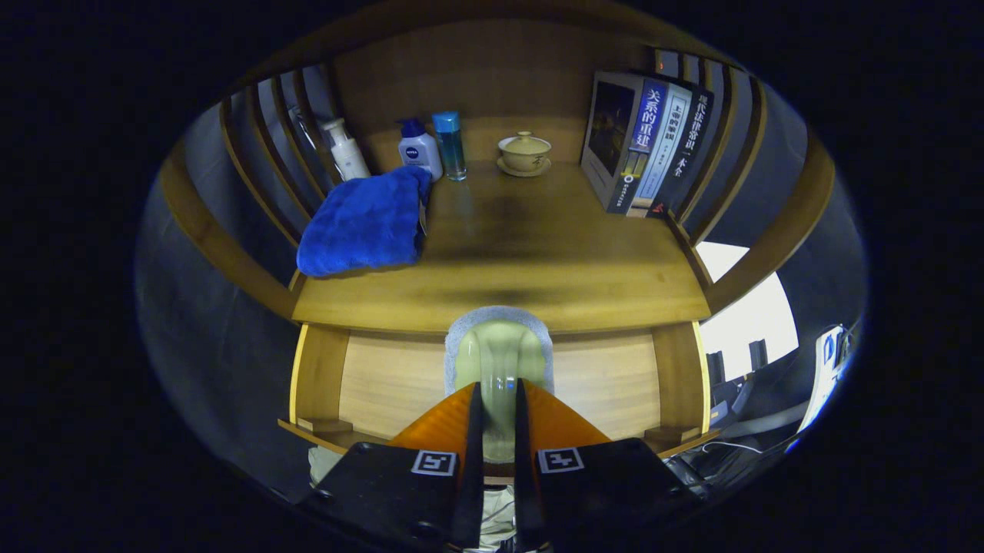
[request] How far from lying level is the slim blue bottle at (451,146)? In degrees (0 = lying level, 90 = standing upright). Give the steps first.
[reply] Ends: upper (445,111); lower (457,181)
Axis, lower to upper (right, down, forward): [-0.04, -0.46, -0.89]
Up: [-0.06, -0.54, -0.84]
Result: 85 degrees
